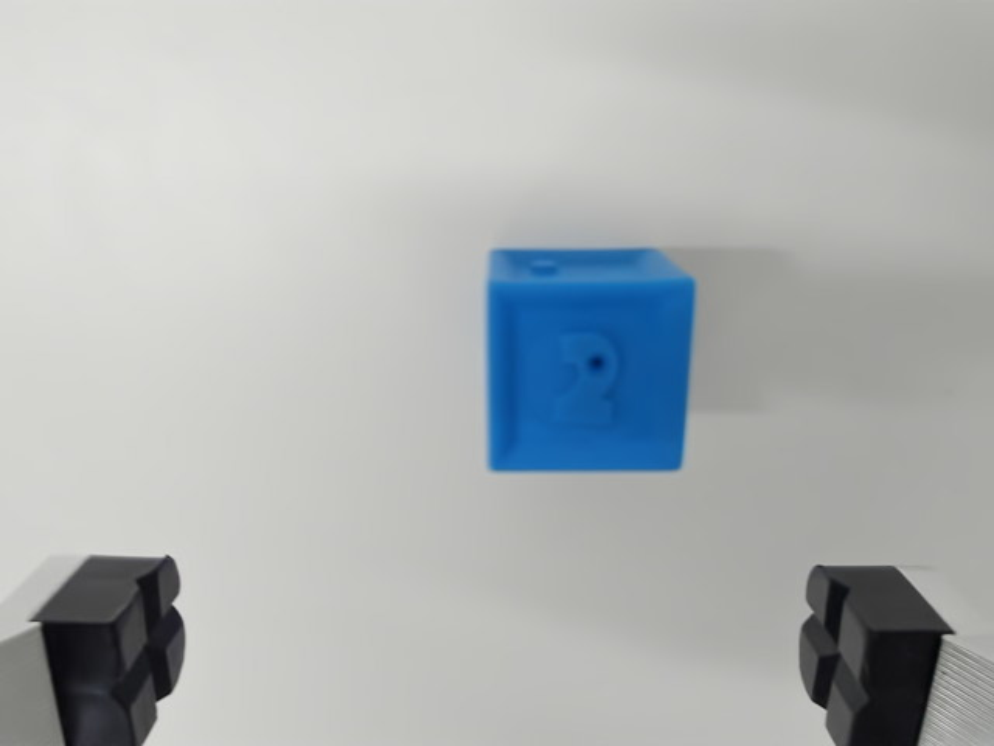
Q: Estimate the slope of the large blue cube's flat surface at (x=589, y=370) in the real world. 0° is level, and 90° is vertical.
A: 2 degrees.
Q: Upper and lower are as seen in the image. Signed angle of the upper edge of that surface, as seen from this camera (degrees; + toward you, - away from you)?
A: 15
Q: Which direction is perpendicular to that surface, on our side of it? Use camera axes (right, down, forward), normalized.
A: (-0.03, 0.25, -0.97)
